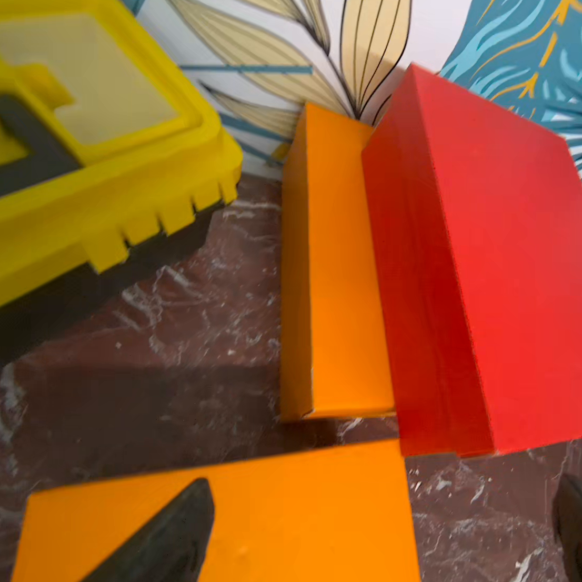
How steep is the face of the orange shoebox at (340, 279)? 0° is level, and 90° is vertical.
0 degrees
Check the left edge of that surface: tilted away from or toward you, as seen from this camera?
Toward me
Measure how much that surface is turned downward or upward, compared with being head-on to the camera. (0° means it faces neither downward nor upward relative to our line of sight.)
Upward by 27 degrees
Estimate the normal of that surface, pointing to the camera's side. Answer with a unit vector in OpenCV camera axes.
[0.29, -0.39, -0.87]
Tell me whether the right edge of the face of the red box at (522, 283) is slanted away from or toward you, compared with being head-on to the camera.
Away from me
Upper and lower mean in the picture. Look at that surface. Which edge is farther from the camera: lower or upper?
The upper edge
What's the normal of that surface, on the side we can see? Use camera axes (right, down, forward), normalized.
[0.27, -0.38, -0.88]
